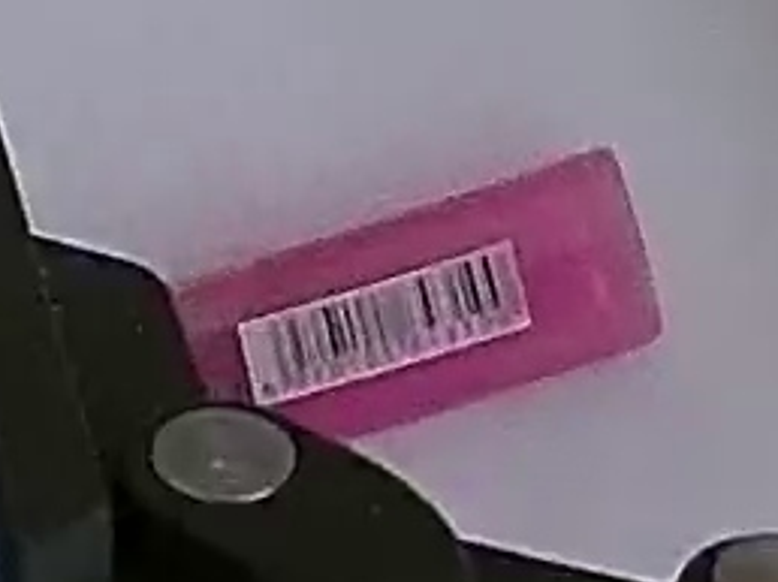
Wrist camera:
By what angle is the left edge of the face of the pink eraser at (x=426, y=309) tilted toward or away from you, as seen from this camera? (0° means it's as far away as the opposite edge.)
1° away
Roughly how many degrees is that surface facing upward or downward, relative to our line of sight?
1° down
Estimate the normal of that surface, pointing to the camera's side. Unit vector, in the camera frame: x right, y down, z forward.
x=-0.03, y=0.01, z=-1.00
